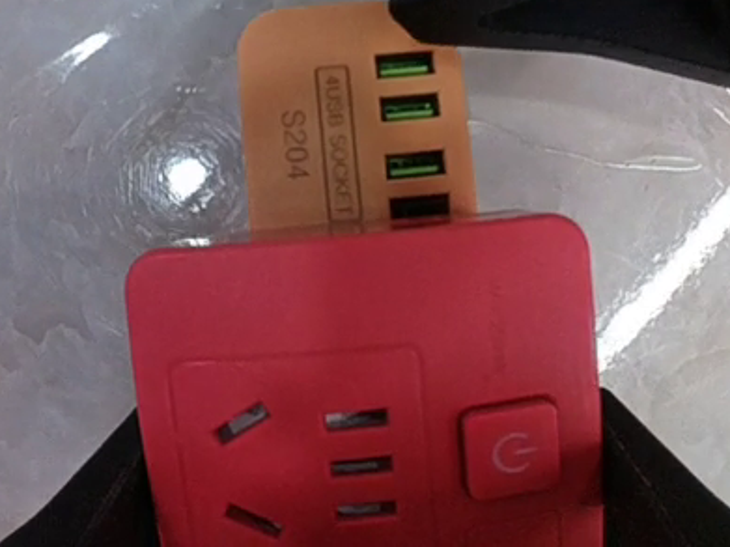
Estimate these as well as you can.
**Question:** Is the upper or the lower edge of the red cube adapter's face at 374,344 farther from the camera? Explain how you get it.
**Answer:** Normal (right, down, forward): [0.02, 0.09, -1.00]
Result: Lower.

